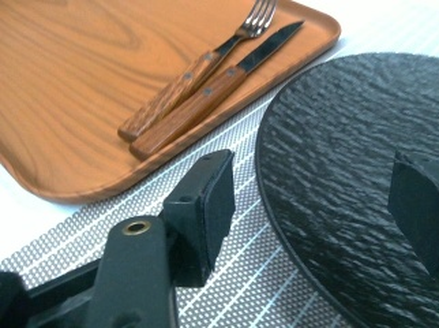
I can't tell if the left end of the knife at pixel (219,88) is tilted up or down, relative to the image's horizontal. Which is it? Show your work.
Ends: left (136,157); right (301,20)
Result: down
